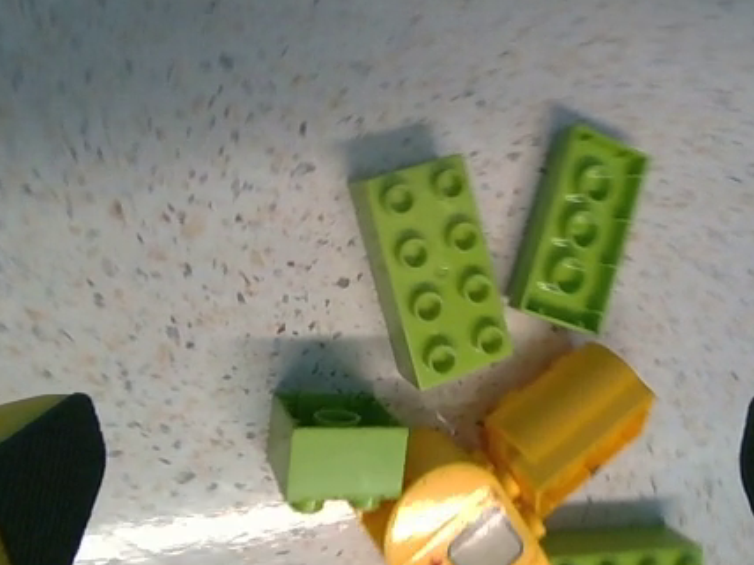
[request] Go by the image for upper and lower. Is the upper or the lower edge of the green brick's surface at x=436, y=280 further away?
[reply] Lower
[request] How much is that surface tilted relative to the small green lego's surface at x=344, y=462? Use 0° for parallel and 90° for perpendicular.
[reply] 2 degrees
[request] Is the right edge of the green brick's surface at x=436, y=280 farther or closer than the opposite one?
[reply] Farther
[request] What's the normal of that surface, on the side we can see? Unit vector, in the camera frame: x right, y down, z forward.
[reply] (0.27, 0.14, -0.95)
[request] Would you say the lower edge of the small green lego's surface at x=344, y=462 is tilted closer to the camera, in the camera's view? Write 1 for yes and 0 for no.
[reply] 0
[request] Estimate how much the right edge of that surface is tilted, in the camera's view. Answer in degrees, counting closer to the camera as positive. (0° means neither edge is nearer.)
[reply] -14
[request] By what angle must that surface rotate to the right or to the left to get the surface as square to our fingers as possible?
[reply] Turn it 22 degrees left
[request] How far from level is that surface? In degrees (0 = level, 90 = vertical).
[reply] 2 degrees
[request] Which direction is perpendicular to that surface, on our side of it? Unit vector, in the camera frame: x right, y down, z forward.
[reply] (0.26, 0.12, -0.96)
